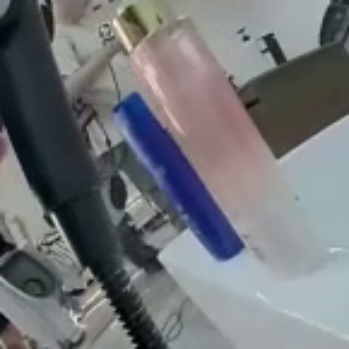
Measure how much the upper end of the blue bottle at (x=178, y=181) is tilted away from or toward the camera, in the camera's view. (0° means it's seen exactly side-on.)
toward the camera by 3 deg
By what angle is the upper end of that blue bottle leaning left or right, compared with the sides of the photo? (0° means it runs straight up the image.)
left by 35 deg
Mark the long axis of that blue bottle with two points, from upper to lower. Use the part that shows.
(x=122, y=99) and (x=232, y=256)
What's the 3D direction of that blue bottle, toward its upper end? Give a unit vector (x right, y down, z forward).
(-0.57, -0.82, -0.02)
